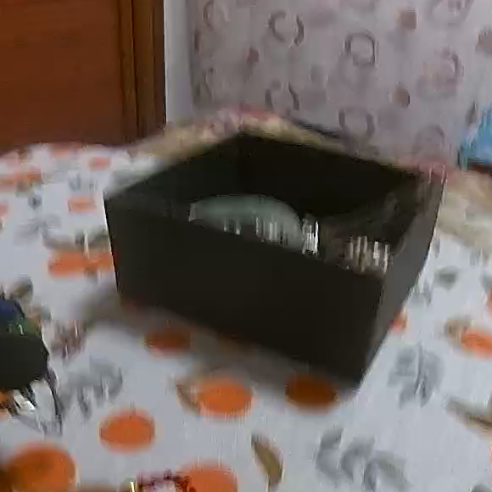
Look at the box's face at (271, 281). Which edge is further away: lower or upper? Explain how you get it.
Normal (right, down, forward): x=-0.48, y=0.42, z=-0.77
Result: The lower edge.
